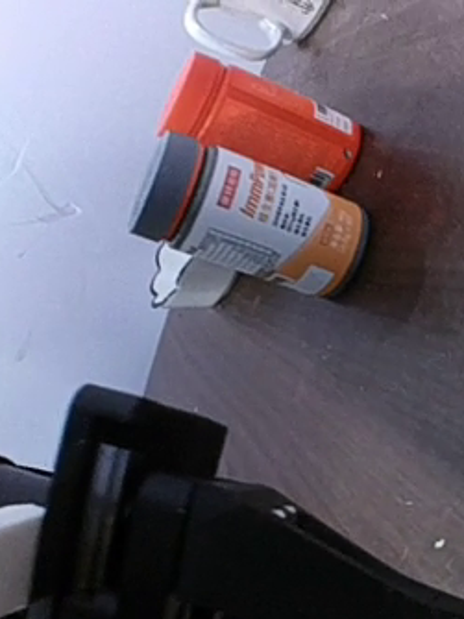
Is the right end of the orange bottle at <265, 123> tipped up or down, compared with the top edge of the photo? Down.
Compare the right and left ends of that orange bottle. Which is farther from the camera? Right.
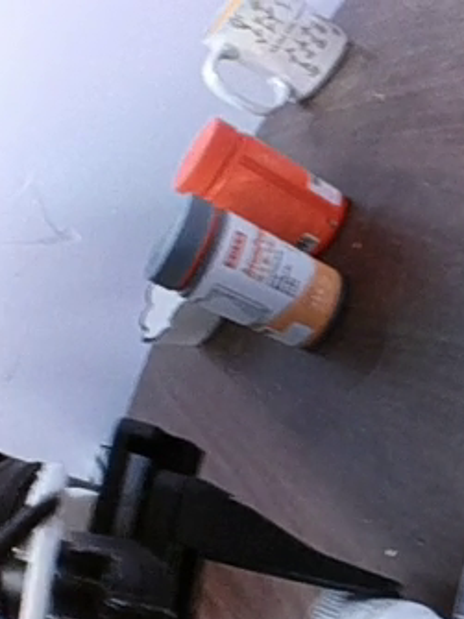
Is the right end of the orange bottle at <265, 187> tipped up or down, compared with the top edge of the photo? Down.
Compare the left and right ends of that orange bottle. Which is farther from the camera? Right.
